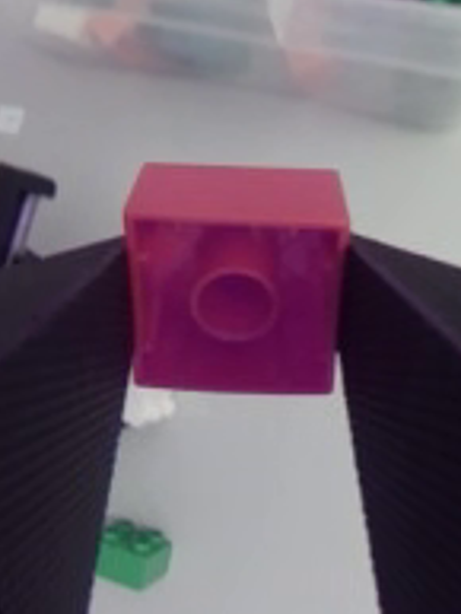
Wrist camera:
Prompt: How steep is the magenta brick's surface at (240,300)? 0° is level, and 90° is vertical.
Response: 34 deg.

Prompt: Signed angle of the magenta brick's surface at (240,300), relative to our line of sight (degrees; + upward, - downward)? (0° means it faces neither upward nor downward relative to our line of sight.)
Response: -28

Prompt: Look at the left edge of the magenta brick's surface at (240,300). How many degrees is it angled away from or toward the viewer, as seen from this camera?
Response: Away by 3 deg.

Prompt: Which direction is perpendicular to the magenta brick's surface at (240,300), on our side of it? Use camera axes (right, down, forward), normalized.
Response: (-0.06, 0.48, -0.88)

